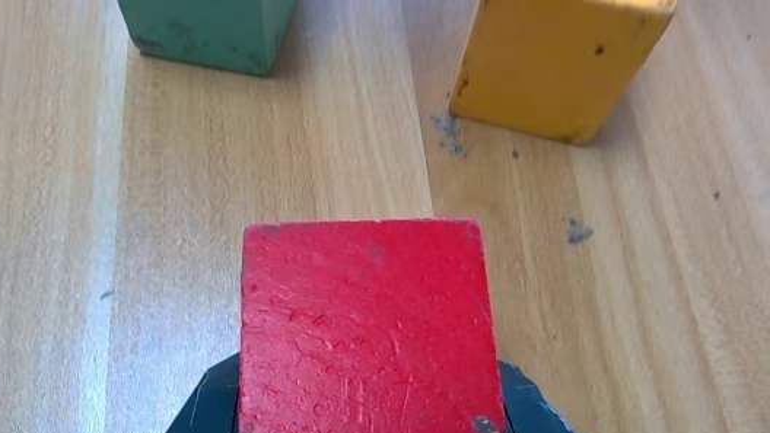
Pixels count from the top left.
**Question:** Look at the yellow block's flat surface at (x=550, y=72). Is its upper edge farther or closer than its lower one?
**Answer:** Closer

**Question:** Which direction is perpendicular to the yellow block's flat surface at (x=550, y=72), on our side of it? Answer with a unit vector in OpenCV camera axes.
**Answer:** [-0.23, 0.81, -0.54]

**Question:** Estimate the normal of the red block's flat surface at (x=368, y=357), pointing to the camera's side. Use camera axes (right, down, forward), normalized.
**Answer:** [0.13, -0.52, -0.84]

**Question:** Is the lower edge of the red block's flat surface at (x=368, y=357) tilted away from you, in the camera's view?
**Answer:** No

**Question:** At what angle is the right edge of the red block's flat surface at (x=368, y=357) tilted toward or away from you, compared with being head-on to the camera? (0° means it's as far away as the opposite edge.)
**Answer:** Away from me by 7 degrees

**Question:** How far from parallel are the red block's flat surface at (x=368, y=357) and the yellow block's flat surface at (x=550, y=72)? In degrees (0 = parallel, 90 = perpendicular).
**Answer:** 90 degrees

